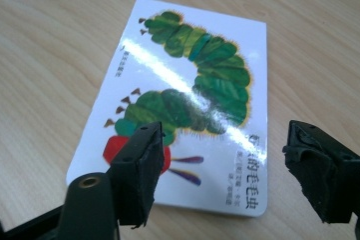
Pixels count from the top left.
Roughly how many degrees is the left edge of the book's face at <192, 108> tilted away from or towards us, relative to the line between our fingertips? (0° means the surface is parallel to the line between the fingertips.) Towards by 7°.
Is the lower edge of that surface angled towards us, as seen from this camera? Yes.
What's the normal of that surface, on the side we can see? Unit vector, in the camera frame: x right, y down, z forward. [0.03, -0.46, -0.89]
